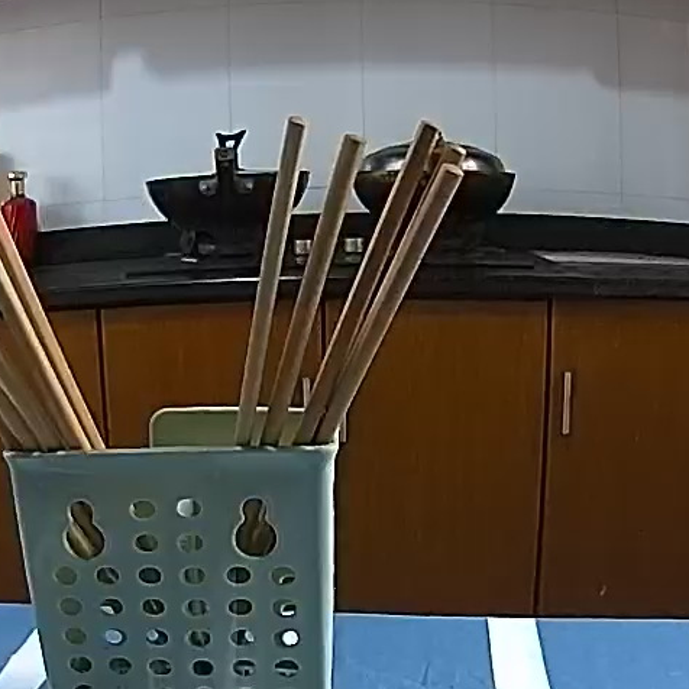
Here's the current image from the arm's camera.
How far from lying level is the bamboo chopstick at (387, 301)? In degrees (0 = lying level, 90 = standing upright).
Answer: 60°
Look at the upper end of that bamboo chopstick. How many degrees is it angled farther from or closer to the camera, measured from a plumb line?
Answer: 20° closer
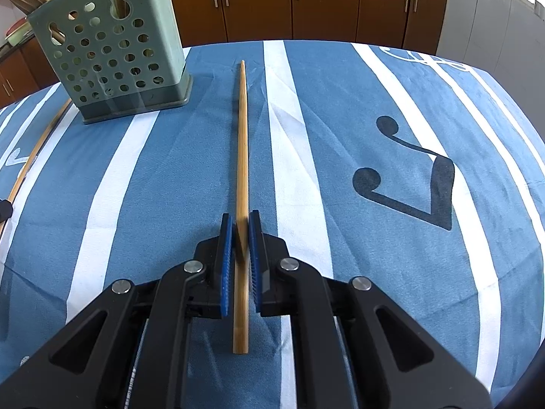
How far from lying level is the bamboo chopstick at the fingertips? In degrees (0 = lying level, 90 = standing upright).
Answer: 1°
